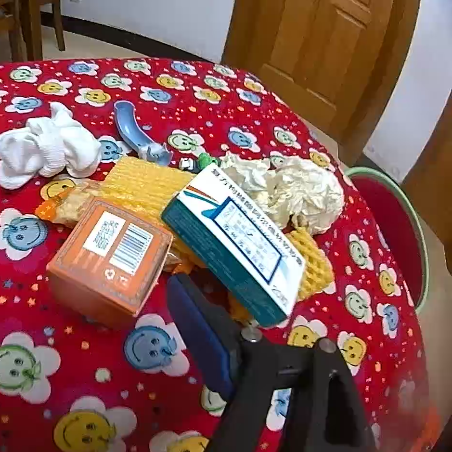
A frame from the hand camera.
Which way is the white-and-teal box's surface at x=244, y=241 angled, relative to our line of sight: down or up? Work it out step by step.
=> Normal (right, down, forward): (0.60, -0.52, -0.61)
Result: Up
